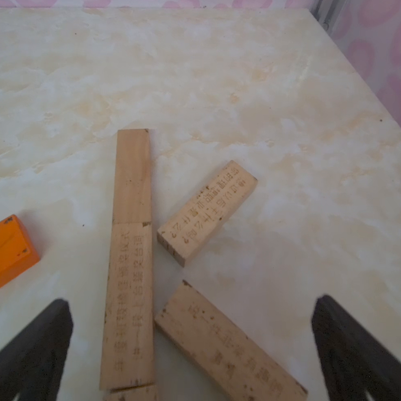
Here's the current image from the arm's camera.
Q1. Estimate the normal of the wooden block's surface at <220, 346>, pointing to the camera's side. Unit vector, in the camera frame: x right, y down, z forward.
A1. x=0.10, y=-0.49, z=-0.87

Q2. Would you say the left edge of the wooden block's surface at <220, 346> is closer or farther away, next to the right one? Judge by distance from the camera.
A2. closer

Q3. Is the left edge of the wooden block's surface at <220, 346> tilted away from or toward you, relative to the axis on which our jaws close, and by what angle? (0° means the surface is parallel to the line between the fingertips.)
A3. toward by 4 deg

